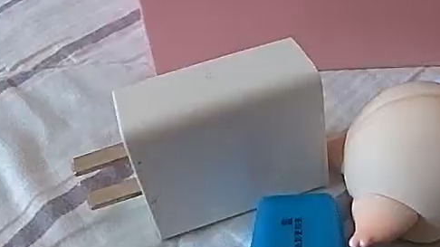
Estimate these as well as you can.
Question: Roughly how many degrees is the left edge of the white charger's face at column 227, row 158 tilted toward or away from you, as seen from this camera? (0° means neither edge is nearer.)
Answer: toward me by 19 degrees

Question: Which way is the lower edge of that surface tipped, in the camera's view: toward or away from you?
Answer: away from me

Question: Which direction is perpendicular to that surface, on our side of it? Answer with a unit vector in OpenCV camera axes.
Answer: (0.26, 0.50, -0.83)

